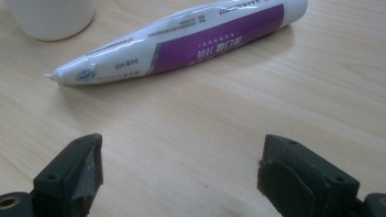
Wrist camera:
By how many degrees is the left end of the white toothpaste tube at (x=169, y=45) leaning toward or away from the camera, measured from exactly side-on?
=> 21 degrees toward the camera
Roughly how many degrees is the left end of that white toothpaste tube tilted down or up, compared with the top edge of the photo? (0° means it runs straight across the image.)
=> 16 degrees down
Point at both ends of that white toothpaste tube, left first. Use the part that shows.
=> (x=50, y=80) and (x=307, y=6)
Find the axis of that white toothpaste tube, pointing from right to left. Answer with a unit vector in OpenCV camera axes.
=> x=-0.90, y=0.30, z=-0.30
